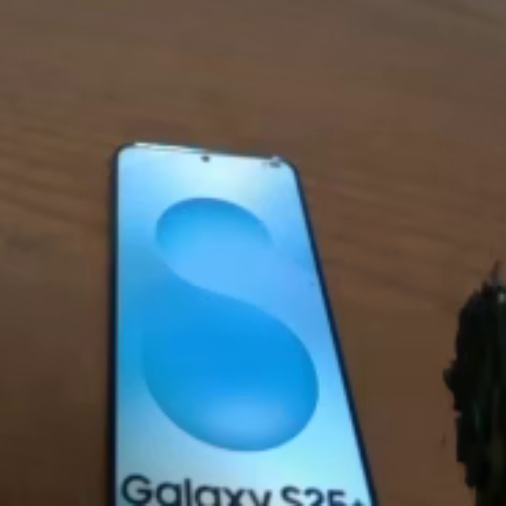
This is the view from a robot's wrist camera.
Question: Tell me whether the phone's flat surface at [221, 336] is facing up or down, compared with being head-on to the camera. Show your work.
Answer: Normal (right, down, forward): (0.22, -0.68, -0.69)
Result: Up.

